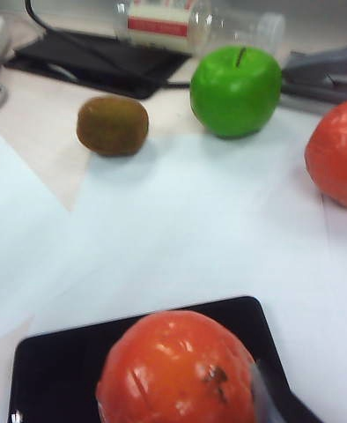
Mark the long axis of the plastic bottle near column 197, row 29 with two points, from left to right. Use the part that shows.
column 114, row 28 and column 284, row 30

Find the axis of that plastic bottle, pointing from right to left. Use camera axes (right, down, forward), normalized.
x=-0.94, y=-0.18, z=0.28

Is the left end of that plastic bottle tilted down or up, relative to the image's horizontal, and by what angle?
0 degrees

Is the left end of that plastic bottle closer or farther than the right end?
farther

